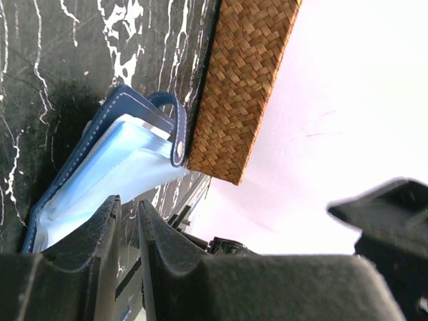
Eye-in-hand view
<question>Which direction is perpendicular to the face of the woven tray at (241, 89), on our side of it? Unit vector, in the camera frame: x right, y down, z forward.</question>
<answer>x=-0.22, y=0.39, z=-0.90</answer>
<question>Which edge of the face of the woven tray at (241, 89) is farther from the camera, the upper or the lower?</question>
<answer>the lower edge</answer>
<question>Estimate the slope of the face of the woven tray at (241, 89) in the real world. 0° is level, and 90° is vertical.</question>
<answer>89 degrees</answer>
